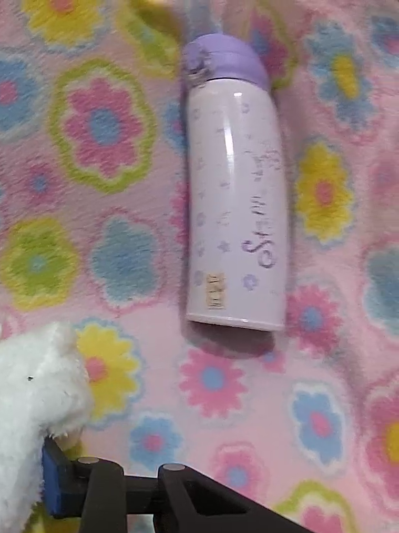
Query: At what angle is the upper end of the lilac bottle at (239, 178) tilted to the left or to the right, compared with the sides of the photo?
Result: to the left by 3°
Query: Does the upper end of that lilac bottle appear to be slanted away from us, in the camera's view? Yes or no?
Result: yes
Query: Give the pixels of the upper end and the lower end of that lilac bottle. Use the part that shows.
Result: (218, 32) and (235, 328)
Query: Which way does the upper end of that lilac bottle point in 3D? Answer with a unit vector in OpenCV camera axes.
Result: (0.08, -0.99, 0.15)
